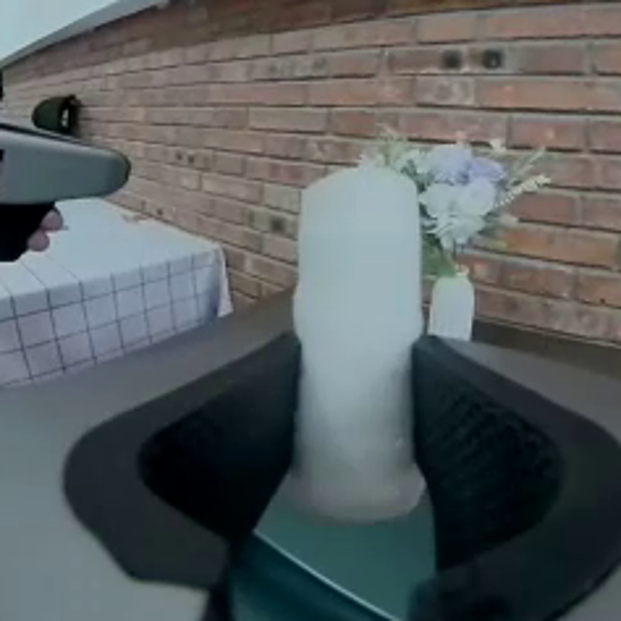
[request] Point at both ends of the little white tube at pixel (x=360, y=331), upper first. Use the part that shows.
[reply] (x=368, y=161) and (x=350, y=520)
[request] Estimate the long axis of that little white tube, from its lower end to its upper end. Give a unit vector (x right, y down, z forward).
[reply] [0.07, -1.00, -0.07]
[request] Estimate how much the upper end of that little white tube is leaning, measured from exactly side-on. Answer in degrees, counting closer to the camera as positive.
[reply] 7
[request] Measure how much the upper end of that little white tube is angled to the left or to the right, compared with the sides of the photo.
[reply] Right by 3 degrees
